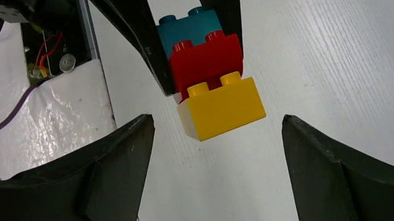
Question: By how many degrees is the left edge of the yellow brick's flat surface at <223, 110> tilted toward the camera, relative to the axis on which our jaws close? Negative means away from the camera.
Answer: 10

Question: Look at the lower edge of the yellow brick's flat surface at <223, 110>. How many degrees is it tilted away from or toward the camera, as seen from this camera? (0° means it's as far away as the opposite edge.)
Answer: 4° toward the camera

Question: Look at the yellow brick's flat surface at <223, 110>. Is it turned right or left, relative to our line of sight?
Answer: right

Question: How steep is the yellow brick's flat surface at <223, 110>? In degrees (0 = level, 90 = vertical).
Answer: 24°

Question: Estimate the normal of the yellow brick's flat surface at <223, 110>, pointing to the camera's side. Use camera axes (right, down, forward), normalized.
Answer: x=0.10, y=-0.07, z=-0.99

